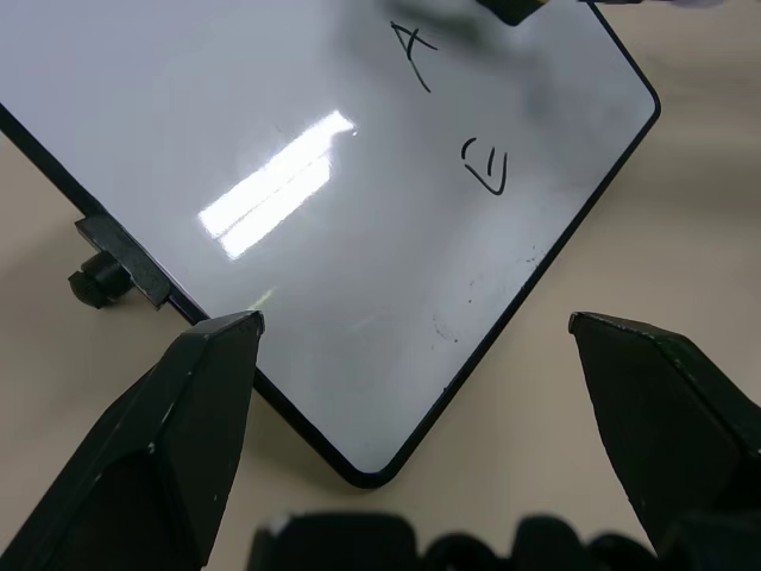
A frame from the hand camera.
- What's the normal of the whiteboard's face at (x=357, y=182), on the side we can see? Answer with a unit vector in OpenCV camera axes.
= (0.42, -0.18, -0.89)
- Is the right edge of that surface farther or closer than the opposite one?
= Farther
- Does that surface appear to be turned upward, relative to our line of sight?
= Yes
